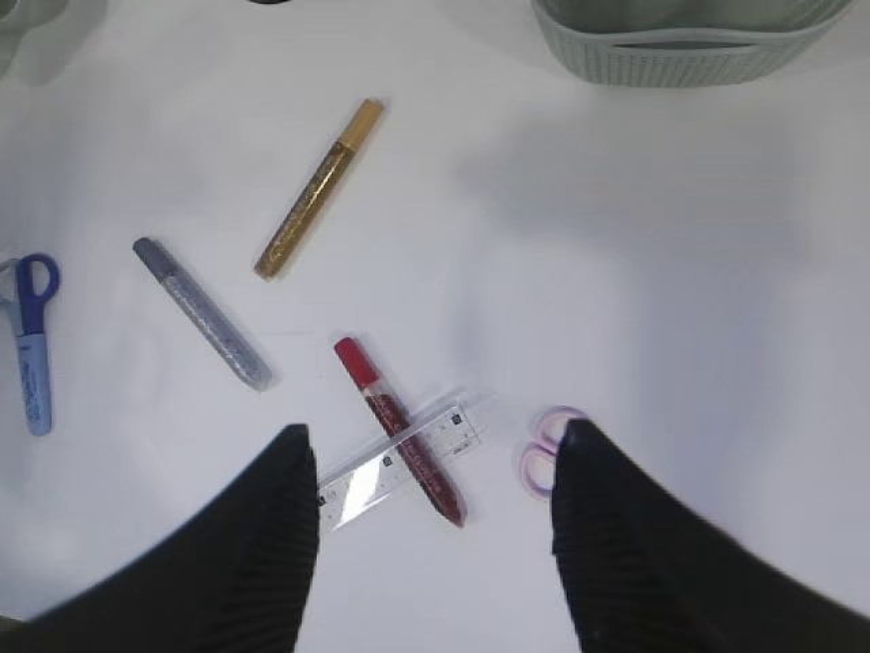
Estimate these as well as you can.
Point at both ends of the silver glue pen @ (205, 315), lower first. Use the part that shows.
(267, 387) and (139, 239)
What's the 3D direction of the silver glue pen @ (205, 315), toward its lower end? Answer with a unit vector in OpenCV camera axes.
(0.68, 0.71, -0.17)
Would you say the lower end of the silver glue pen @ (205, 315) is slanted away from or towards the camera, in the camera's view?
Towards the camera
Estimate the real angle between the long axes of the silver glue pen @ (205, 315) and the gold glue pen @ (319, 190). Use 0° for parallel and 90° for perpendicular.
79°
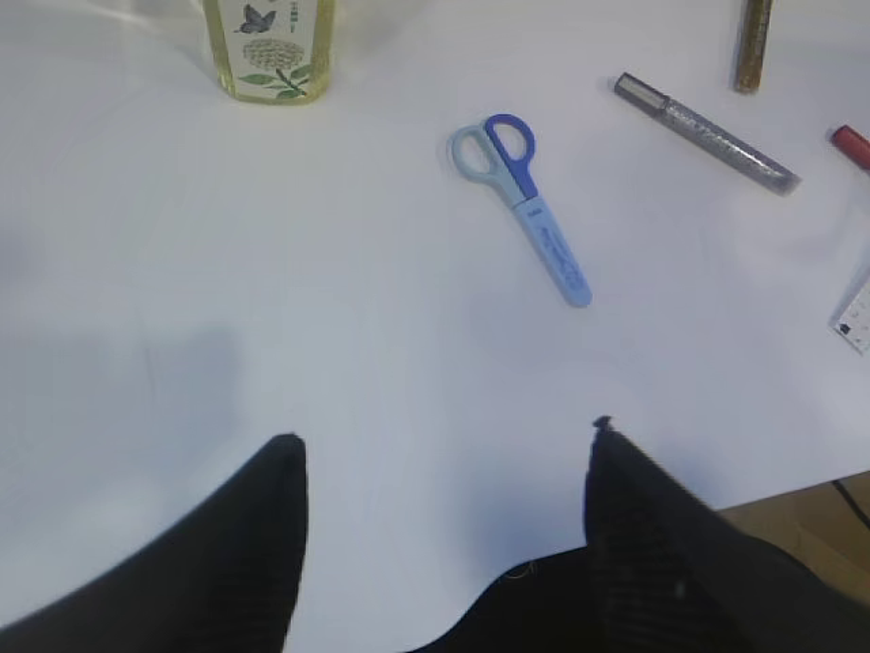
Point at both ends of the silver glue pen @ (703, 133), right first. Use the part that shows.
(794, 188) and (617, 81)
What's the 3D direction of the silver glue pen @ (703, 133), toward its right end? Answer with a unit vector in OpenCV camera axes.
(0.87, 0.50, 0.08)
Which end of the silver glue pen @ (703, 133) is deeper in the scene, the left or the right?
The right end
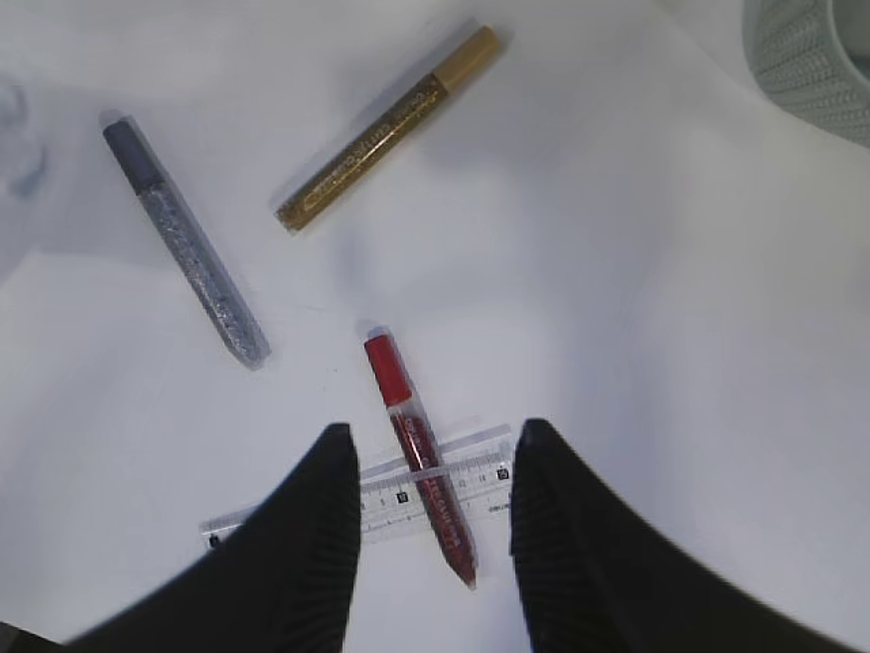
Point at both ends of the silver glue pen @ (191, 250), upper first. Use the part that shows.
(111, 124) and (262, 364)
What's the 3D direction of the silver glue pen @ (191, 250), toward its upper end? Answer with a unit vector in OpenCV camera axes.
(-0.51, -0.85, -0.12)
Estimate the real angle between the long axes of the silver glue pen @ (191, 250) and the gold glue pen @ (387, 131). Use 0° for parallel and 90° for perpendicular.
79°
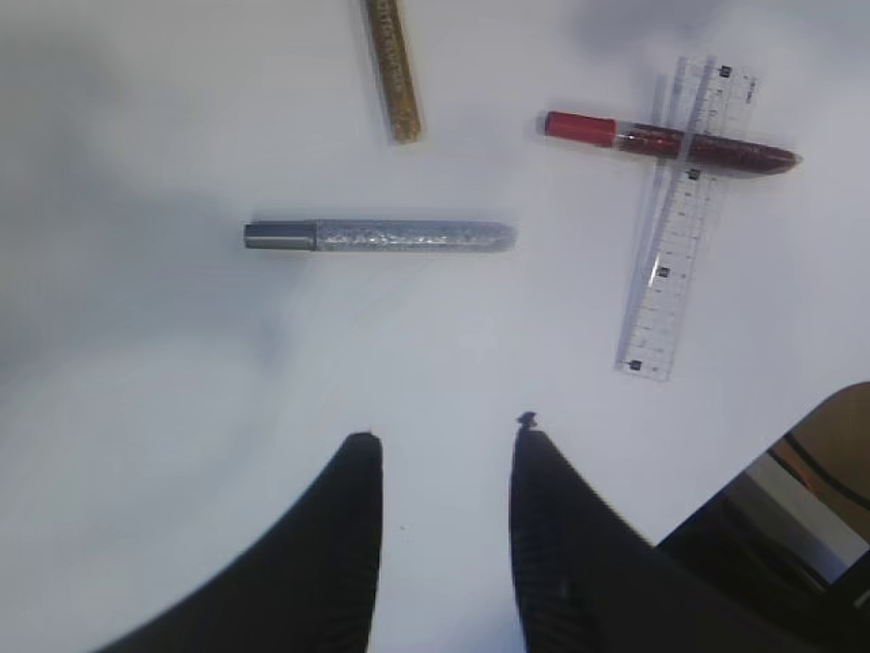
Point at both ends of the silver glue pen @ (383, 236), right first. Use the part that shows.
(515, 237) and (245, 235)
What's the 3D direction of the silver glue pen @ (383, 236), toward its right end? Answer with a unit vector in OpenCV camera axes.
(1.00, -0.01, 0.09)
